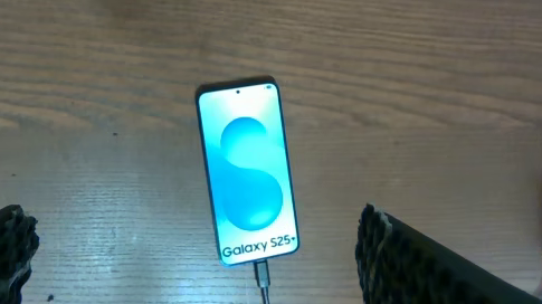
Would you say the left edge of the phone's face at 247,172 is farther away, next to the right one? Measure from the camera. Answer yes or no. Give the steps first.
Normal (right, down, forward): [0.31, 0.14, -0.94]
Result: no
